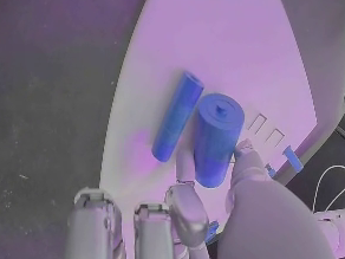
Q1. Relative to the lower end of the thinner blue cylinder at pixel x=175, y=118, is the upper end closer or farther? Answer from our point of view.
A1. closer

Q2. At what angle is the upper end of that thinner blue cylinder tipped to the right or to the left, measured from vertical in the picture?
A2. right by 24 degrees

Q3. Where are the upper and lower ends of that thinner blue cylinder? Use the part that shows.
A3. x=194, y=76 and x=158, y=160

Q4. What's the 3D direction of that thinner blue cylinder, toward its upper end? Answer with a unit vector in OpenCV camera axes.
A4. (0.42, -0.79, -0.44)

